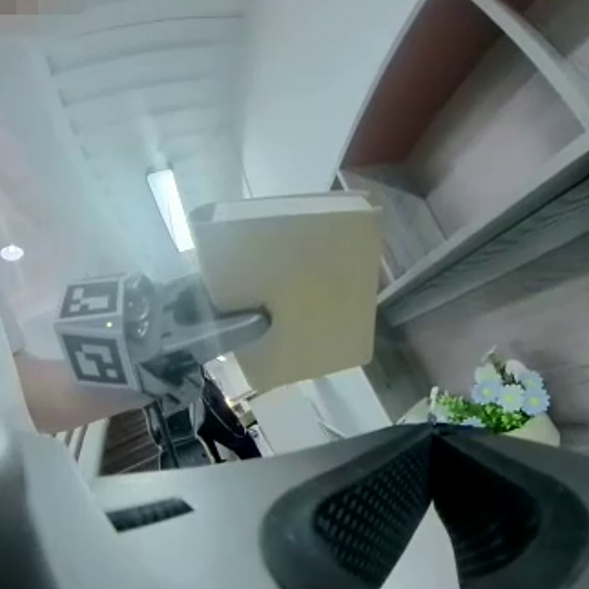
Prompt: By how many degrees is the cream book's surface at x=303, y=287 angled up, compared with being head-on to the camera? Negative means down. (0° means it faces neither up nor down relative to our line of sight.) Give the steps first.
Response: Normal (right, down, forward): [0.04, 0.58, -0.82]
Result: -34

